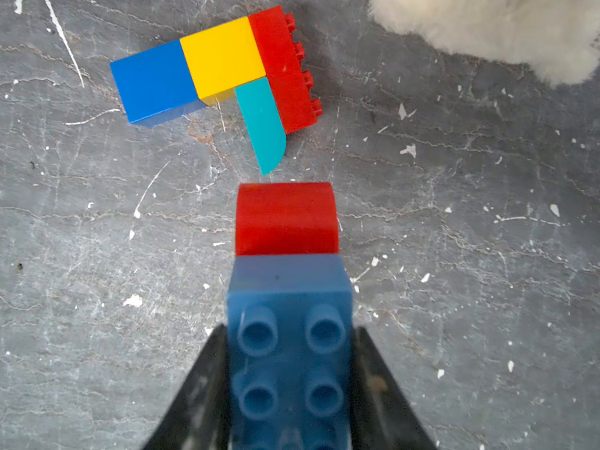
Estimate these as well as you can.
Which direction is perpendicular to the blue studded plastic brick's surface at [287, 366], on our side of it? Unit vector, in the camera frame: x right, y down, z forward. x=0.02, y=0.21, z=-0.98
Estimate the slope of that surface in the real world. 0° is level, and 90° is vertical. 5°
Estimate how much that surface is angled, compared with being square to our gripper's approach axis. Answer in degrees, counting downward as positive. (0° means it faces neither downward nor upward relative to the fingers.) -26
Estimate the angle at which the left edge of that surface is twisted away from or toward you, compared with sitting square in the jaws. toward by 1°
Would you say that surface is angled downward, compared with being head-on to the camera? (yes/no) yes
